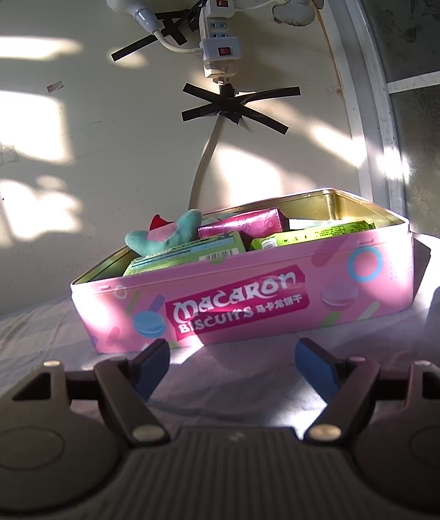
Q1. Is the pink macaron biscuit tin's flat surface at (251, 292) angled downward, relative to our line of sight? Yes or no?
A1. Yes

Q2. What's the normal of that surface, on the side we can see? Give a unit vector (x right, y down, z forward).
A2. [-0.14, 0.31, -0.94]

